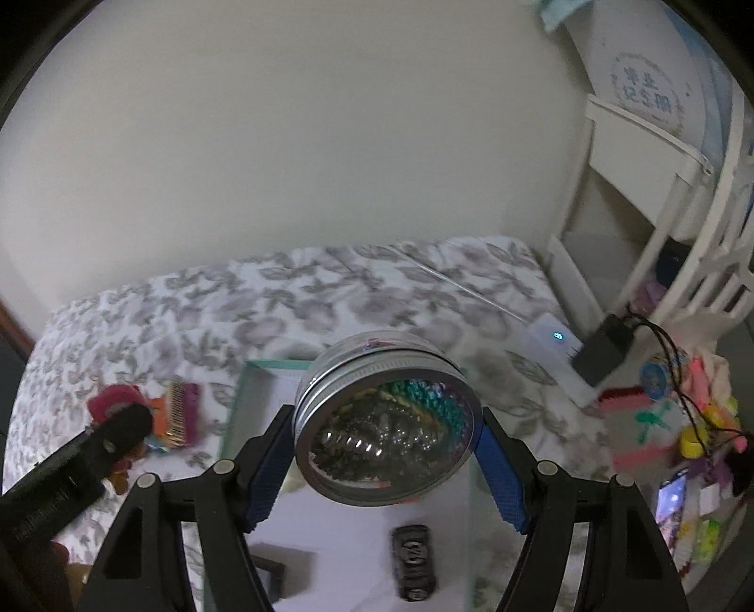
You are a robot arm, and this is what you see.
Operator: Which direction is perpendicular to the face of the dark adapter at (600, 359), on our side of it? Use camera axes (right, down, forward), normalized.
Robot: [-0.84, 0.46, -0.29]
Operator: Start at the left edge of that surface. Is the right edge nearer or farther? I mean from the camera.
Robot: nearer
